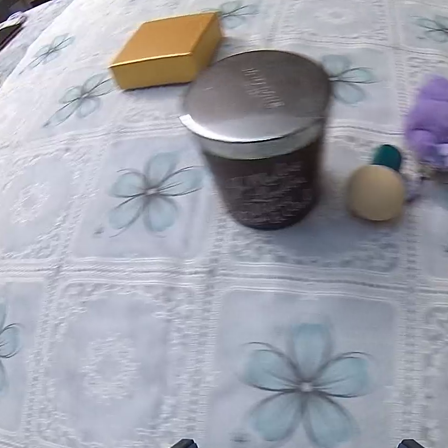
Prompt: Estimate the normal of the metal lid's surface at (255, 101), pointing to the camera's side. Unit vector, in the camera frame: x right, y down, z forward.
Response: (-0.20, -0.49, -0.85)

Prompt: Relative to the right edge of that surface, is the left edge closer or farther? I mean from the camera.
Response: Farther

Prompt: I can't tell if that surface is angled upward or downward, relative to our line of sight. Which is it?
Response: Upward

